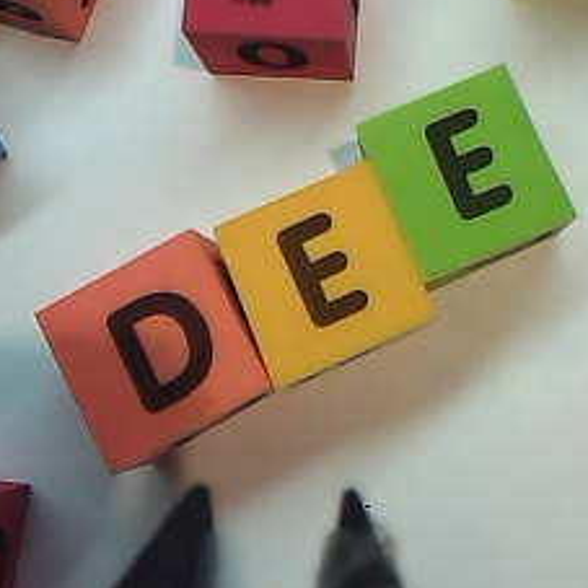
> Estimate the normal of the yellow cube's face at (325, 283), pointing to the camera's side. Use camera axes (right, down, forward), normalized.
x=-0.09, y=-0.07, z=-0.99
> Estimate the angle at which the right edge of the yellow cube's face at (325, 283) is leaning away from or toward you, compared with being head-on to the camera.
4 degrees toward
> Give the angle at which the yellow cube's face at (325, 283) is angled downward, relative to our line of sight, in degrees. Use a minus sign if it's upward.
-4
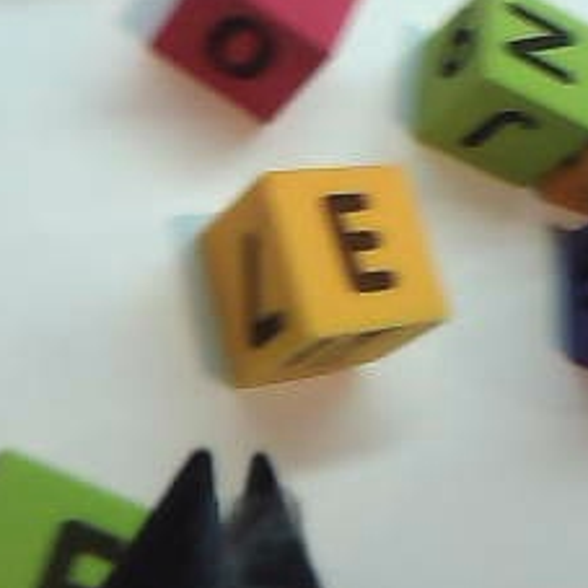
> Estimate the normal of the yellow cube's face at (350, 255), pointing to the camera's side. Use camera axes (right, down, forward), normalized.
x=0.46, y=-0.34, z=-0.82
